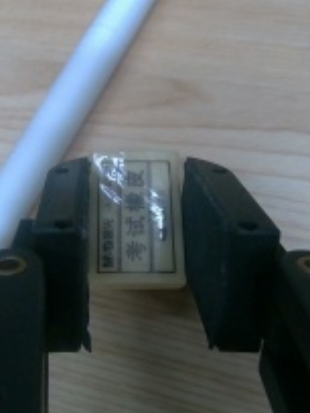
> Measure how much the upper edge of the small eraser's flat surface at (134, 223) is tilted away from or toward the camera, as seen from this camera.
12° away
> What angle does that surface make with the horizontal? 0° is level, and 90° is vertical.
8°
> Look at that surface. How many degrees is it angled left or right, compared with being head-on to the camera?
7° right
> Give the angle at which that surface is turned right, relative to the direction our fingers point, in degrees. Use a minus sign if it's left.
1
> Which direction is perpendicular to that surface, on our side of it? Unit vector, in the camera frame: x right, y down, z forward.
(0.16, -0.24, -0.96)
